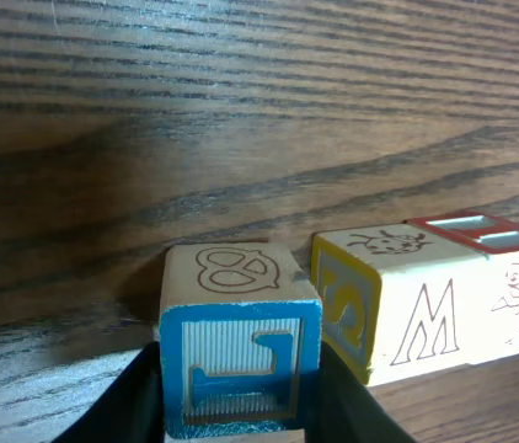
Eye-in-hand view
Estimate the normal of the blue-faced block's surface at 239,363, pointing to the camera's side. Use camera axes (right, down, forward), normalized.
(0.17, 0.21, -0.96)
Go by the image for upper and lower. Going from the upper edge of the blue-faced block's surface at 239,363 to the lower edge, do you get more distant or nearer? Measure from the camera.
more distant
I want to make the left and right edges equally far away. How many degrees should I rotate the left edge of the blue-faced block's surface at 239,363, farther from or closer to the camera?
turn it farther from the camera by 8 degrees
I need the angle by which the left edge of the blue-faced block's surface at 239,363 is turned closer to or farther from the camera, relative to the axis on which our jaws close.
closer by 6 degrees
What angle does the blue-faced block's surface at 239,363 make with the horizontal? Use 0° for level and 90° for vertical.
13 degrees
